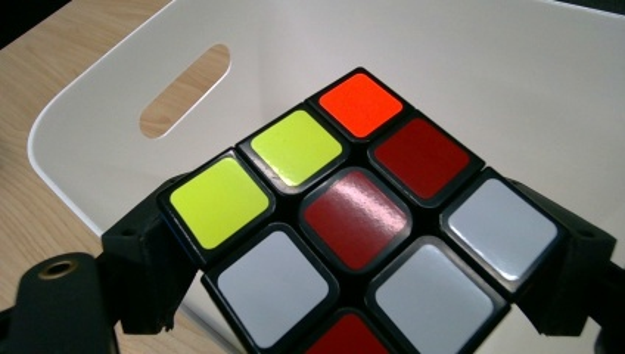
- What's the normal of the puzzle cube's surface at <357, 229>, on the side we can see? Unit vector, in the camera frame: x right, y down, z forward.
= x=0.00, y=-0.45, z=-0.89
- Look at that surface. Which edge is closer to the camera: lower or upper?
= Lower.
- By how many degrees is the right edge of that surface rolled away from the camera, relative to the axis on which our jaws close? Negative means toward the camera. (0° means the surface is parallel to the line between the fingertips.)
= 0
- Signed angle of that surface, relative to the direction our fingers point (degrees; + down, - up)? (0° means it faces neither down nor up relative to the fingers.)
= -45
